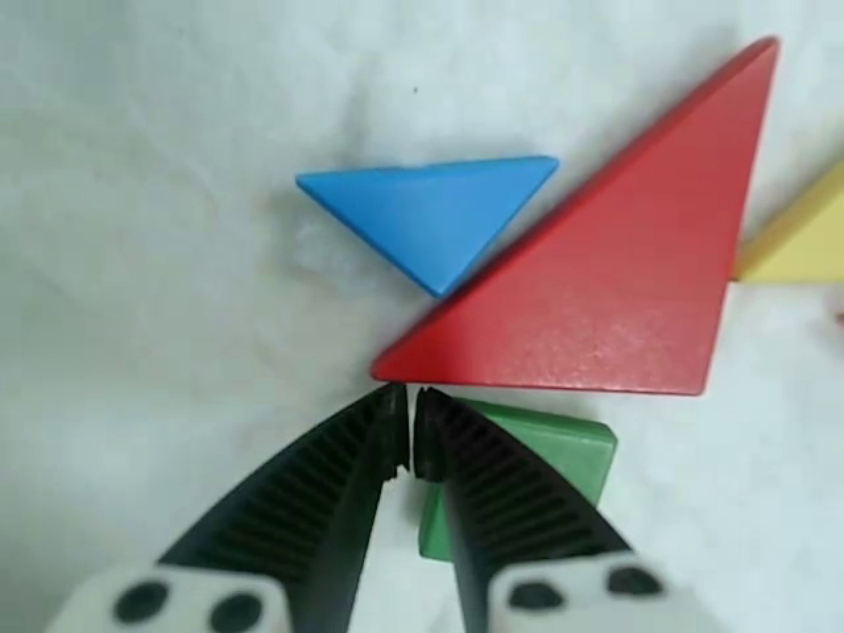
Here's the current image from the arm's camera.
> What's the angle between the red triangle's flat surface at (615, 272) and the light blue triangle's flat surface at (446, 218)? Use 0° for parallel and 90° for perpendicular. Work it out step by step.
Normal (right, down, forward): [0.04, 0.28, -0.96]
Other normal: [0.16, 0.32, -0.93]
Result: 8°
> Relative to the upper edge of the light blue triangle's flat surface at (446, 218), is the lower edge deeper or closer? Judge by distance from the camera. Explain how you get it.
Normal (right, down, forward): [0.16, 0.32, -0.93]
Result: deeper
